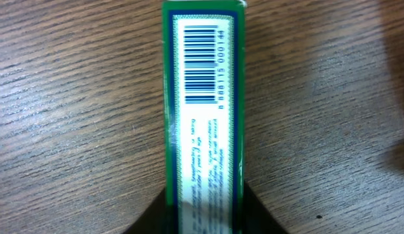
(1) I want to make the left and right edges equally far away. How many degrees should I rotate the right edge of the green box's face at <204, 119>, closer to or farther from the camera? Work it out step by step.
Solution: Normal (right, down, forward): (-0.02, 0.11, -0.99)
Result: turn it farther from the camera by 1 degree
